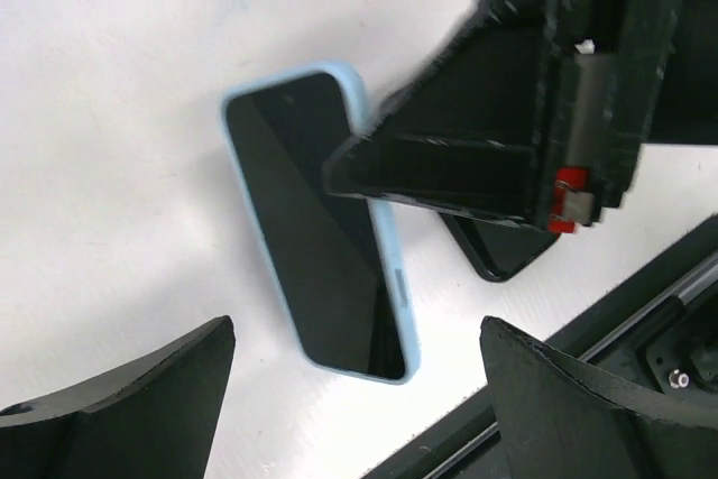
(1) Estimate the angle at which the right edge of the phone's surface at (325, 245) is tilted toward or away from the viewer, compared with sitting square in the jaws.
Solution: Toward by 34°
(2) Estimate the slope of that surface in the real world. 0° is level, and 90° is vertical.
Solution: 57°
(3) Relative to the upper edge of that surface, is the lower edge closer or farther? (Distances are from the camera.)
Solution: Farther
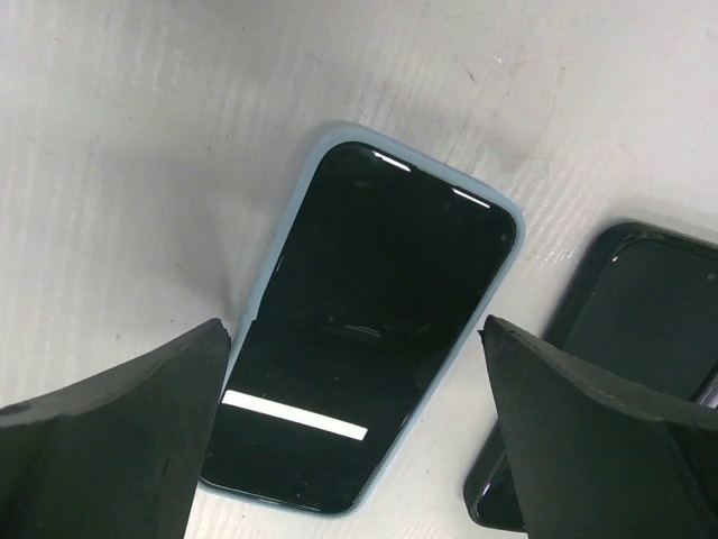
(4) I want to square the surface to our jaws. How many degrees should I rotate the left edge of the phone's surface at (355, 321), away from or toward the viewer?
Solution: Turn it away from the viewer by 7°
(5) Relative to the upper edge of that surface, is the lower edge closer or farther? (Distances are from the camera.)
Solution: Farther
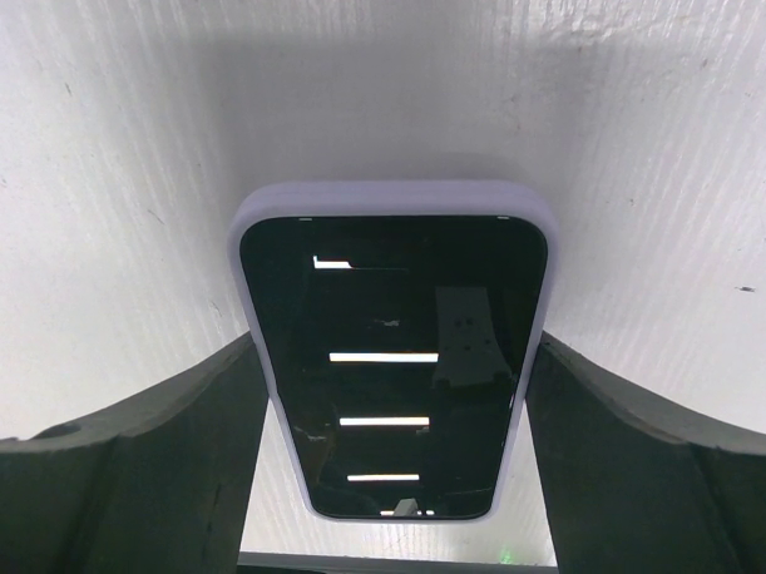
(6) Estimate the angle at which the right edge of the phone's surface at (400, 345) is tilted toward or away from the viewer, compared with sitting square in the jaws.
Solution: Toward by 1°
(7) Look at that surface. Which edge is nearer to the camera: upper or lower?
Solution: Upper
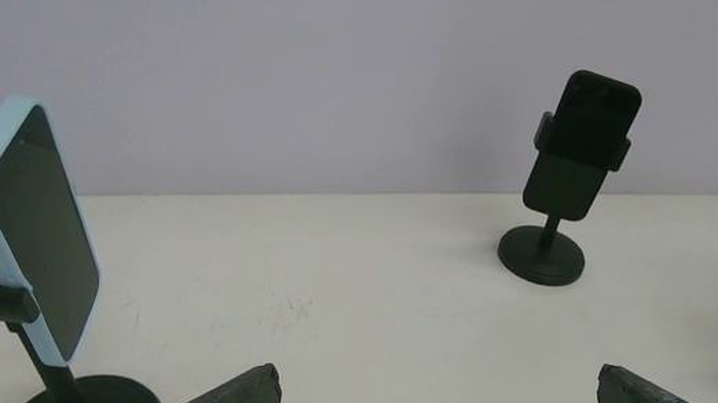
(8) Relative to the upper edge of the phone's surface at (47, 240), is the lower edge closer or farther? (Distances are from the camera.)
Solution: Farther
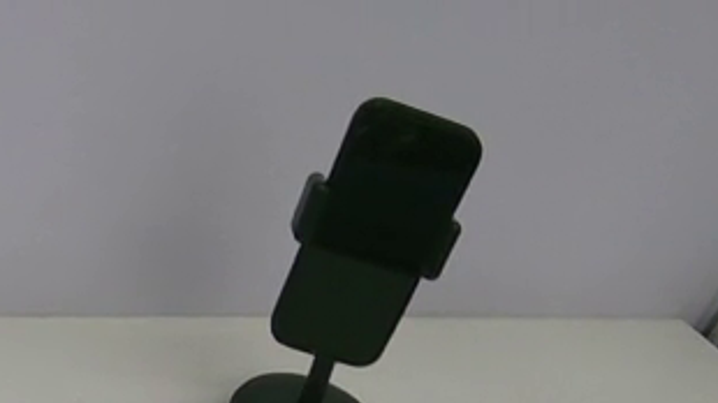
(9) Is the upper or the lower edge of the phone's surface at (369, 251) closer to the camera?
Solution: Upper
